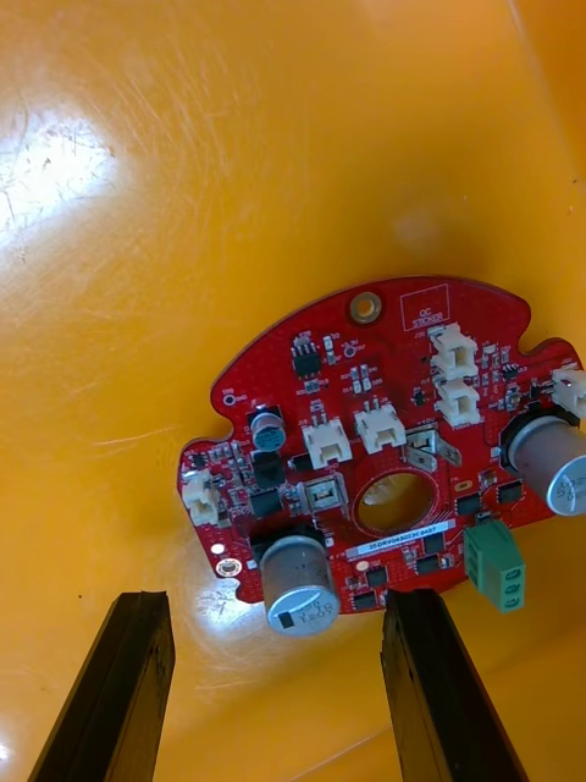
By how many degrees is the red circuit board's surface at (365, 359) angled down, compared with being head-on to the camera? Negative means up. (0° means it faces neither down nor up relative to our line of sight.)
26
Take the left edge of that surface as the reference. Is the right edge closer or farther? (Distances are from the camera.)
Farther
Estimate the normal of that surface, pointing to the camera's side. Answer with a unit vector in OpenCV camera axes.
x=0.18, y=0.47, z=-0.86
